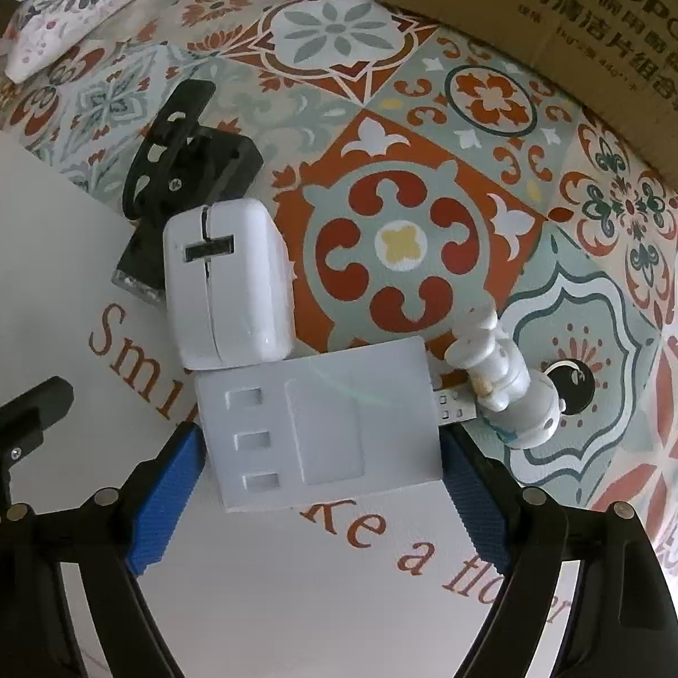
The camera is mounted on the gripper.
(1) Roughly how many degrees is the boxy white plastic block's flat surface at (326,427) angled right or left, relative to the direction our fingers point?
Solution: 4° left
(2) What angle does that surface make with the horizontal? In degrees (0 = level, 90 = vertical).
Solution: 2°
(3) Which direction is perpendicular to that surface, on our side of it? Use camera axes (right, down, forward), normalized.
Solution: [0.01, -0.09, -1.00]
